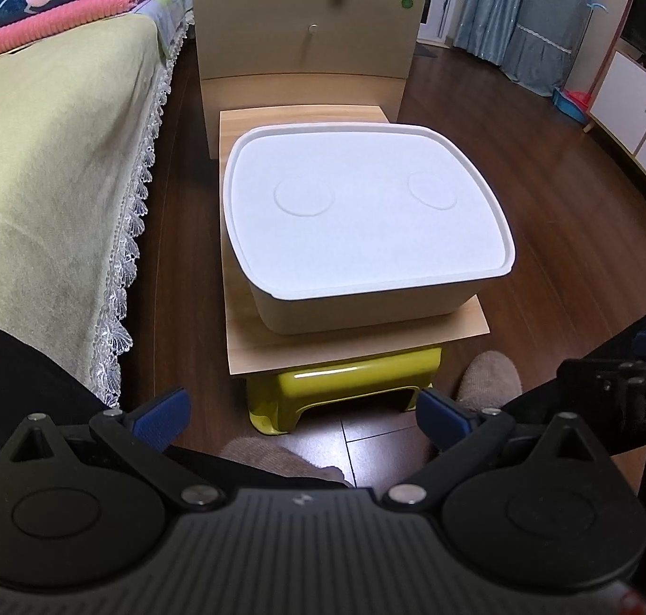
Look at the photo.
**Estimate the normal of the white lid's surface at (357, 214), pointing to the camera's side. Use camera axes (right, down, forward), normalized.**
x=0.07, y=-0.47, z=-0.88

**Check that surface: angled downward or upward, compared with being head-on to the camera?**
upward

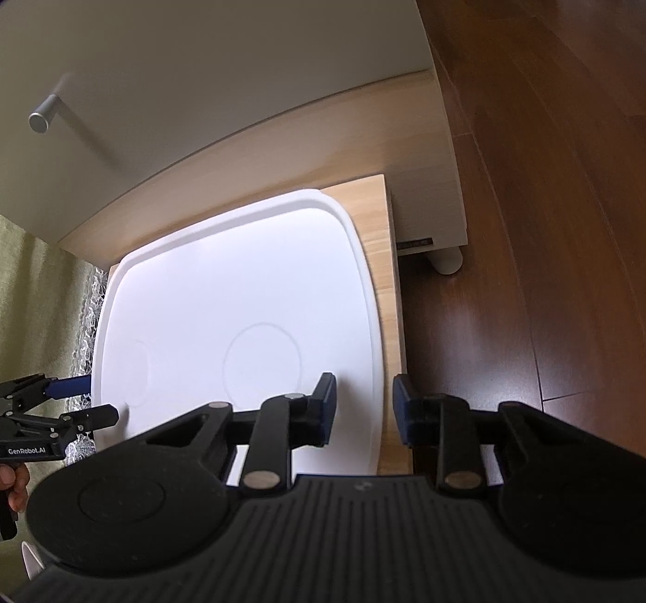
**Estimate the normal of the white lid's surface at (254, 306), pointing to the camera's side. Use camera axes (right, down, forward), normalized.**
x=-0.37, y=-0.29, z=-0.88

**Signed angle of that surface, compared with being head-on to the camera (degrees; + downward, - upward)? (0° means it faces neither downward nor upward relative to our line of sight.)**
-19

